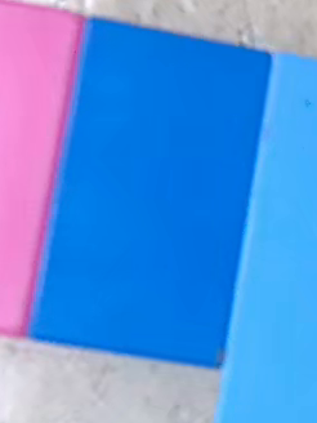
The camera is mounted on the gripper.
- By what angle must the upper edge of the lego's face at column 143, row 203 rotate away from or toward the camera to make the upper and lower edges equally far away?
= turn it 8° toward the camera
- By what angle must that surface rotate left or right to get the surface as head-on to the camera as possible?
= turn it 11° right
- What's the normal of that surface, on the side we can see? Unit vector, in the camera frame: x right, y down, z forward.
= x=-0.17, y=-0.12, z=-0.98
